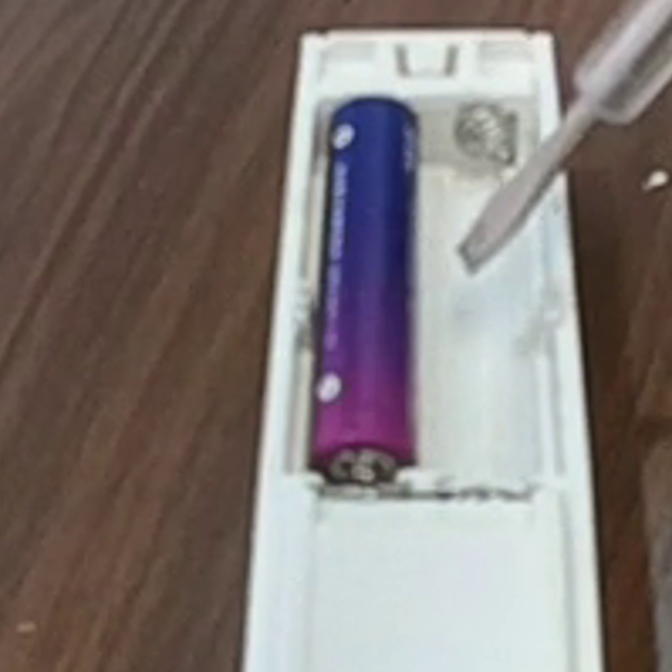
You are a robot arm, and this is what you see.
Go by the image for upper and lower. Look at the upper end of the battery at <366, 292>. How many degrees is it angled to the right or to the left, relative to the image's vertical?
To the right by 2 degrees
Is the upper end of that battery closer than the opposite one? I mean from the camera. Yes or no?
No
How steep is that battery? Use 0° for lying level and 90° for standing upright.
0 degrees
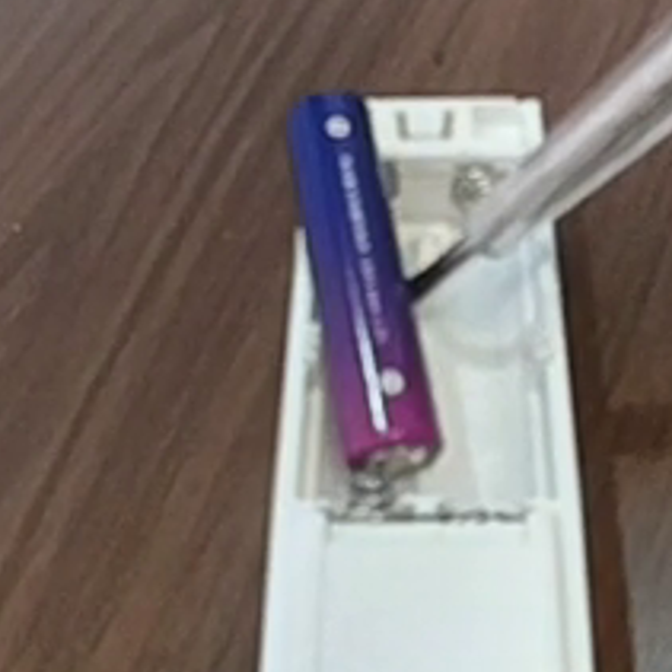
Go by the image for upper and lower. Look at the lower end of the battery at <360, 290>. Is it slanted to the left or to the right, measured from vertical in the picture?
To the right
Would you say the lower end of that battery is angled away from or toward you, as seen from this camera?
Toward me
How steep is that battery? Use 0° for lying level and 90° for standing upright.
8 degrees
